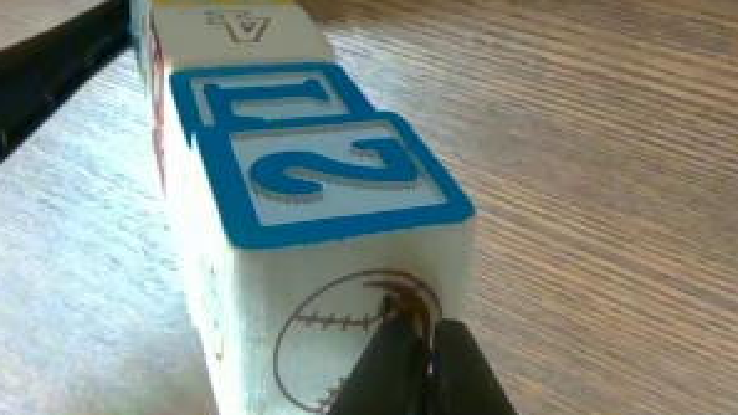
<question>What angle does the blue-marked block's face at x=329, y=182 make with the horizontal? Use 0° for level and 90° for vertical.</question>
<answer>88°</answer>
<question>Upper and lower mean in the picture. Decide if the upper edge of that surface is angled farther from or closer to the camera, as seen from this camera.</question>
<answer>Farther from the camera</answer>
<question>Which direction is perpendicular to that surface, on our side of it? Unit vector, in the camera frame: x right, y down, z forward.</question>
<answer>(0.03, -0.85, -0.53)</answer>
